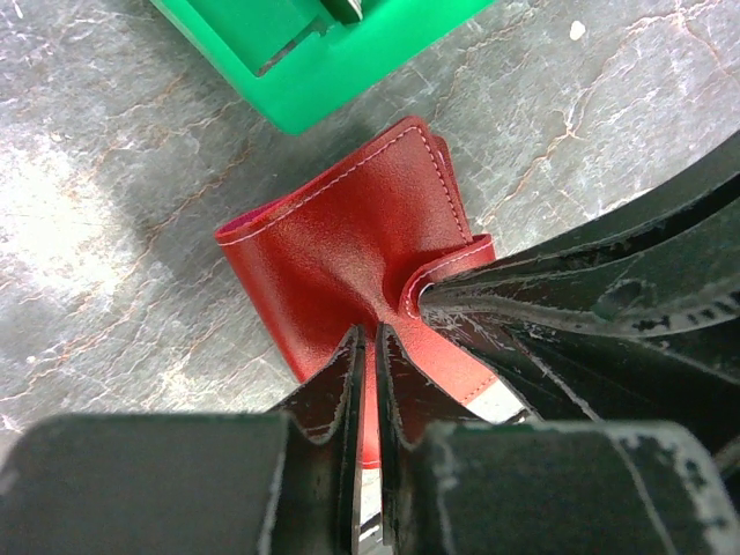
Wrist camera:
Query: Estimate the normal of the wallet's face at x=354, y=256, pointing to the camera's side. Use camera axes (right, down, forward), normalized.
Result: x=0.34, y=0.30, z=-0.89
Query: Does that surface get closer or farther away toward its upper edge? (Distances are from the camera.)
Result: closer
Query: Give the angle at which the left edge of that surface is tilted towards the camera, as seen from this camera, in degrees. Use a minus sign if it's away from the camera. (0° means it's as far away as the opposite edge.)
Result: 19
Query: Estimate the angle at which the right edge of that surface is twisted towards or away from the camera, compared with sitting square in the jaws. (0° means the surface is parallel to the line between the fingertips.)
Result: 20° away from the camera
